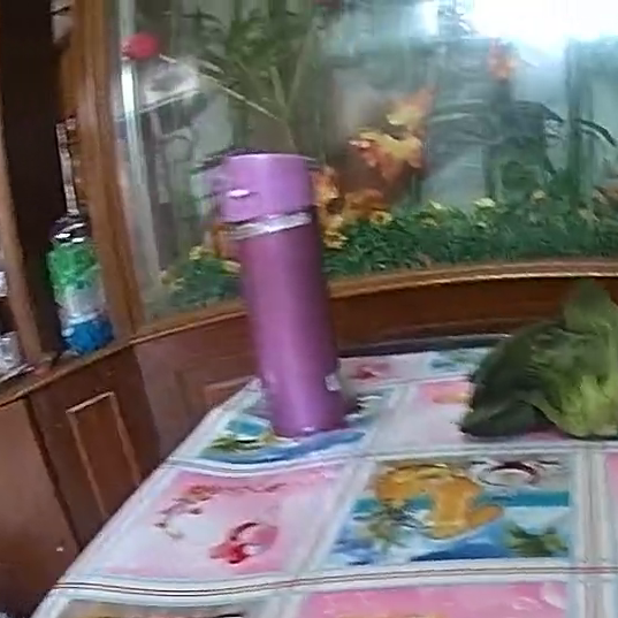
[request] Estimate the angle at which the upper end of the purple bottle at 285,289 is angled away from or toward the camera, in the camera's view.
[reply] Toward by 9°
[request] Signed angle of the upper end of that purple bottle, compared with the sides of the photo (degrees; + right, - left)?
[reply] -10
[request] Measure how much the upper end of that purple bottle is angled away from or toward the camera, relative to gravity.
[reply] Toward by 1°
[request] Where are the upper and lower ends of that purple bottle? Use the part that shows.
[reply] 263,147 and 313,433
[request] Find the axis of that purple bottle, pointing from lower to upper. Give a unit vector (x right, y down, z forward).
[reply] (-0.20, -0.96, -0.18)
